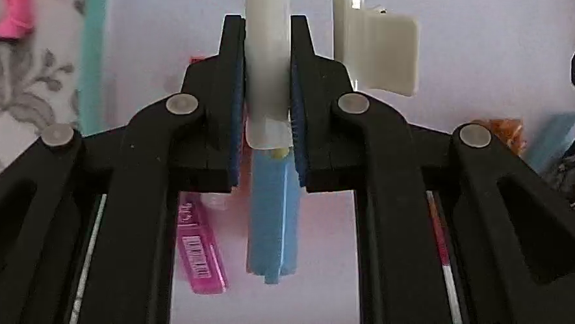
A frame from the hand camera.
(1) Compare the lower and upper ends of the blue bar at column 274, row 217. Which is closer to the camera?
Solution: Upper.
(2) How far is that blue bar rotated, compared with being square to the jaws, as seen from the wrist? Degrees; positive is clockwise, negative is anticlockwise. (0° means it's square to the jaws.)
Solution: 1
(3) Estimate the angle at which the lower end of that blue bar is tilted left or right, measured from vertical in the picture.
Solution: 2° left.
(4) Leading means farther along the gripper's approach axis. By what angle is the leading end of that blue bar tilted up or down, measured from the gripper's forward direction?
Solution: 55° up.
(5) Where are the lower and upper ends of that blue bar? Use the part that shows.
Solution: column 272, row 284 and column 276, row 150
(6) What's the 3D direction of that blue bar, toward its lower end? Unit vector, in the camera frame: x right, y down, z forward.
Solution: (-0.01, 0.97, 0.25)
